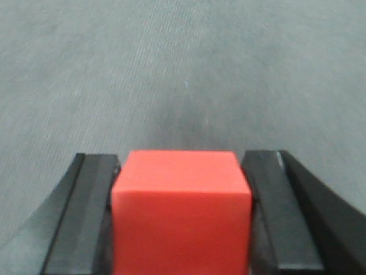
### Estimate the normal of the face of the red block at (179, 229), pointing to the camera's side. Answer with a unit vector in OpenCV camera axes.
(0.00, 0.44, -0.90)

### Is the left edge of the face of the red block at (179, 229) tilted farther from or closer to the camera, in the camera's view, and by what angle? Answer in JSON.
{"direction": "none", "degrees": 0}

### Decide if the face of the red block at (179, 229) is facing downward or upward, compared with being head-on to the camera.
down

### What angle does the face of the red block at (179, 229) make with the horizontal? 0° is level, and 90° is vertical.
39 degrees

